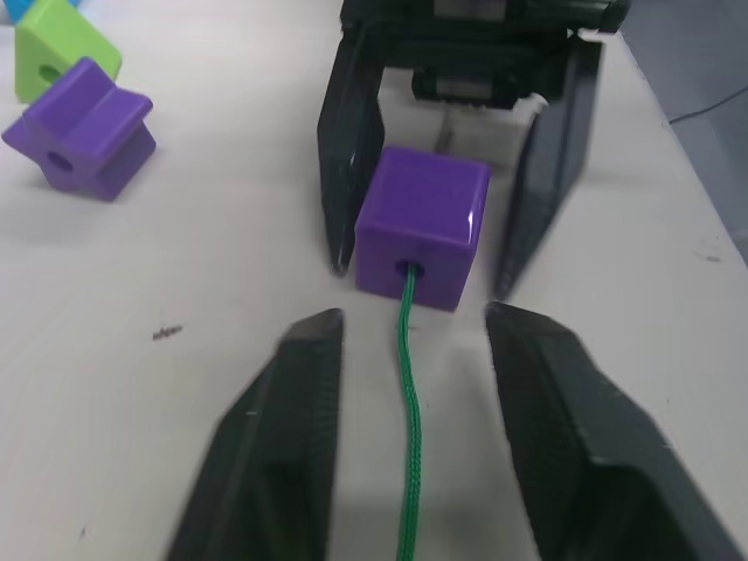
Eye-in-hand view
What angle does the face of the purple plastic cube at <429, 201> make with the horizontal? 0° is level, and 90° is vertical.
5°
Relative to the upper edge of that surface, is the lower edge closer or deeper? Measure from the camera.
closer
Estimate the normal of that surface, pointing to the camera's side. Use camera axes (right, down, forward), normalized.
x=-0.02, y=-0.52, z=-0.85
